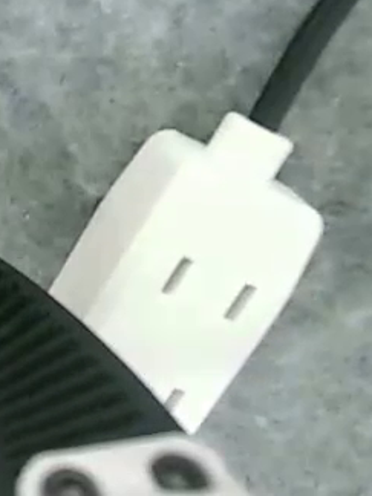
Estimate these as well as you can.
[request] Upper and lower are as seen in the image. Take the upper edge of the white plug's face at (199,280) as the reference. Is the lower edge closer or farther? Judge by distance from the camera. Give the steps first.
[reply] Normal (right, down, forward): x=0.28, y=0.42, z=-0.86
Result: Farther.
